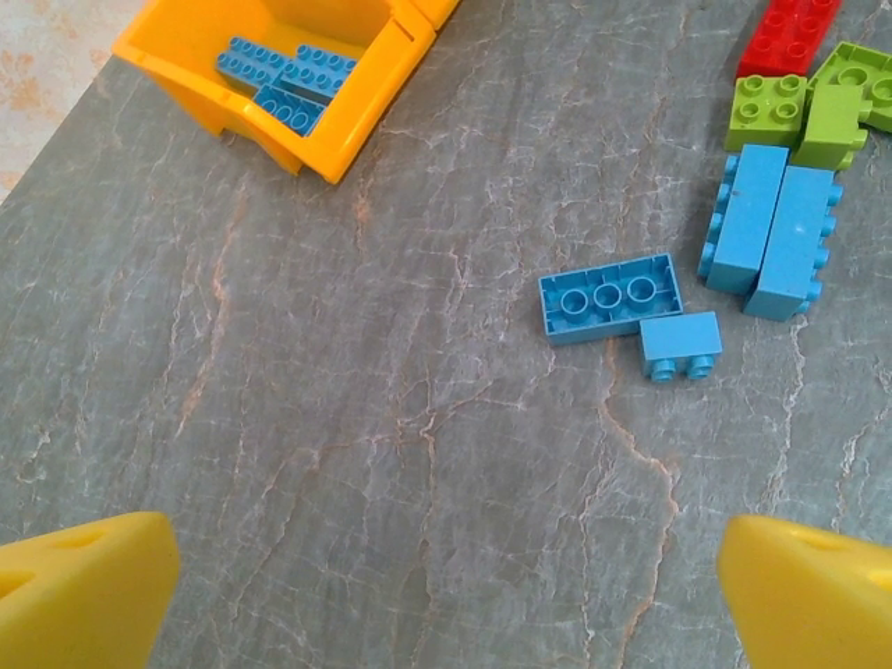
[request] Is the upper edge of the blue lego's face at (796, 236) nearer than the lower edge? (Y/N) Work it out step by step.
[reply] Normal (right, down, forward): (-0.27, -0.29, -0.92)
Result: N
